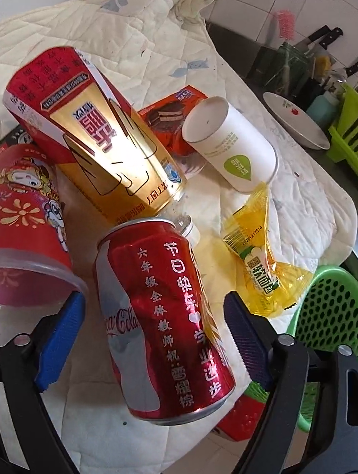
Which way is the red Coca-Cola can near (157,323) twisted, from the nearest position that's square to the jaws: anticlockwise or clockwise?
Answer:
anticlockwise
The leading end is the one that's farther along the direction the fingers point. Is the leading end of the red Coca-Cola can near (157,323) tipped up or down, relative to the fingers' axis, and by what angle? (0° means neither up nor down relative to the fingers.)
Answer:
50 degrees up
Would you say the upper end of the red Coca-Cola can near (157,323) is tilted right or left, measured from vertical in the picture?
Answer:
left
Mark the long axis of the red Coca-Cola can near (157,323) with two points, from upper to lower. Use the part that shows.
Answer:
(130,221) and (187,422)
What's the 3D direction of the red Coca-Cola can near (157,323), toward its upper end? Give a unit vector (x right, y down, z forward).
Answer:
[-0.30, -0.88, 0.36]
